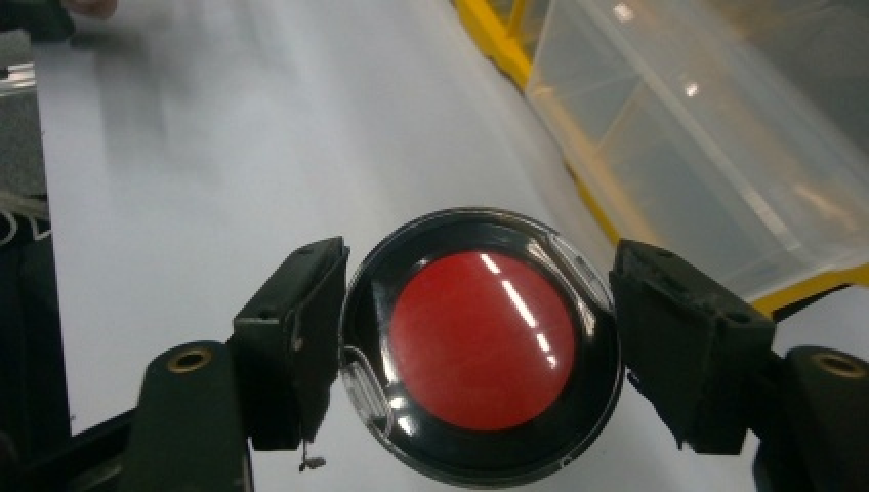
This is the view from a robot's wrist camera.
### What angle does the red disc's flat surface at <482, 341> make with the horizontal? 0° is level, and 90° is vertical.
8 deg.

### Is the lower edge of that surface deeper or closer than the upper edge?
Closer.

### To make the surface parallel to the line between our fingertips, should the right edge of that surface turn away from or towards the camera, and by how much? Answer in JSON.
{"turn": "away", "degrees": 2}

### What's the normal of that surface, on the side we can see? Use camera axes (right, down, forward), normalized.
x=-0.03, y=-0.50, z=-0.86

